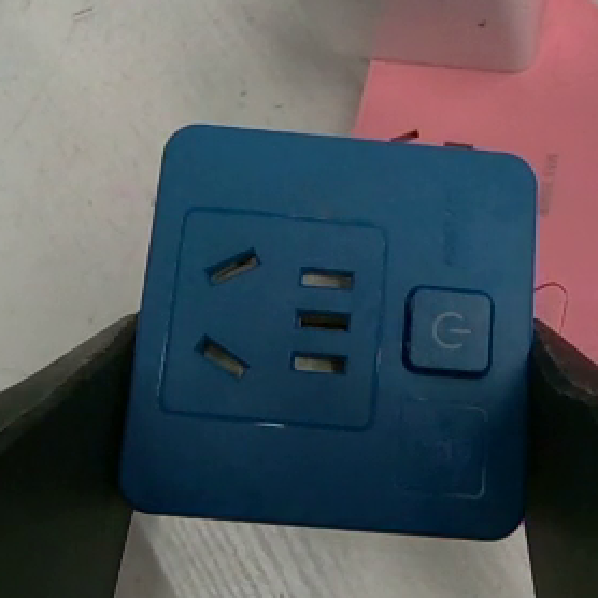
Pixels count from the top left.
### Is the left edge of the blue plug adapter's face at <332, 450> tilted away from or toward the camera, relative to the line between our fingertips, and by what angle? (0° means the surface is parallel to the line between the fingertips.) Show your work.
Normal (right, down, forward): x=-0.04, y=-0.21, z=-0.98
Line between the fingertips: x=1.00, y=0.01, z=-0.08
Result: Toward the camera by 2°

